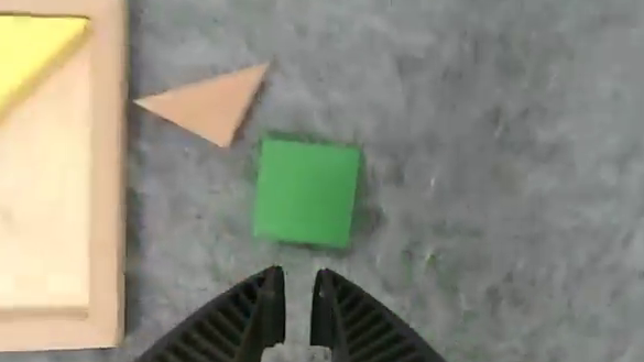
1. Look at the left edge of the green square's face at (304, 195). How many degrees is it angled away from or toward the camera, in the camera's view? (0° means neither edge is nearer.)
1° toward the camera.
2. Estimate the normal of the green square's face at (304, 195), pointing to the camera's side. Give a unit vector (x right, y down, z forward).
(0.06, -0.01, -1.00)
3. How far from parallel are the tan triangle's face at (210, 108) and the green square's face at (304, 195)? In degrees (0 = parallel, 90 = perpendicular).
7°.
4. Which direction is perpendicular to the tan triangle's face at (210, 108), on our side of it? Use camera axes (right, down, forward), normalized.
(0.17, -0.04, -0.98)
